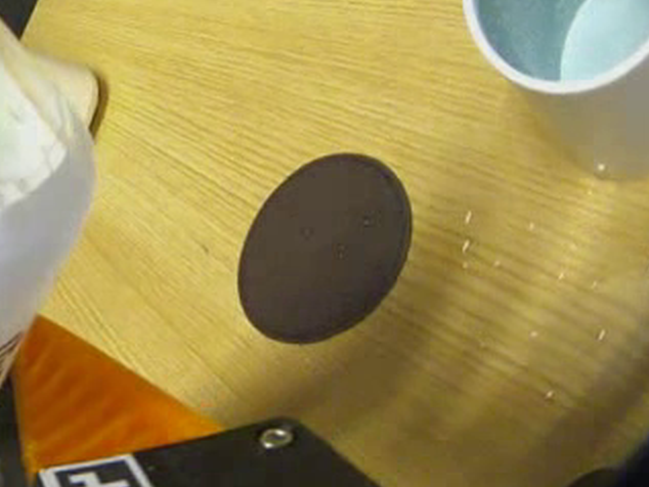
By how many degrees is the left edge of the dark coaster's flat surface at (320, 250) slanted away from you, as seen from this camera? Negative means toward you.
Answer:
34
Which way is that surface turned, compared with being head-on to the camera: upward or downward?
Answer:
Upward
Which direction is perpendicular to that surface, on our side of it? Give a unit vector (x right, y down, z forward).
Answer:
[-0.55, -0.20, -0.81]
